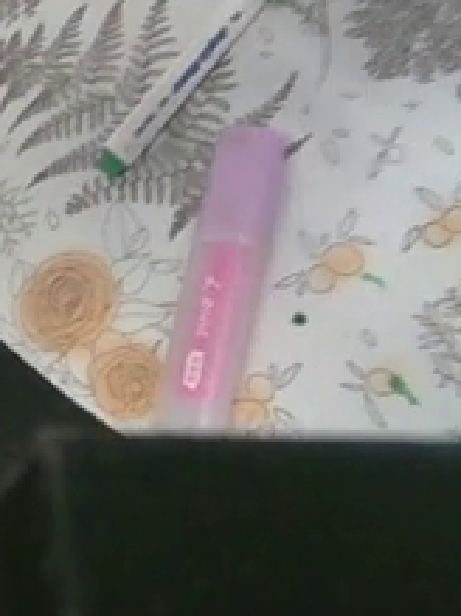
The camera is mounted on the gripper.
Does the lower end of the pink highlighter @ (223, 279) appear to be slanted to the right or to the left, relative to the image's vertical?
Left.

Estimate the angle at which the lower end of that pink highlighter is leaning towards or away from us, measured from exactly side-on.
17 deg towards.

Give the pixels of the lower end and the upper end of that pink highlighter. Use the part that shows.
(189, 435) and (257, 125)

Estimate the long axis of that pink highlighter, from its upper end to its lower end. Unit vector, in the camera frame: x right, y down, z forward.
x=-0.22, y=0.94, z=-0.27

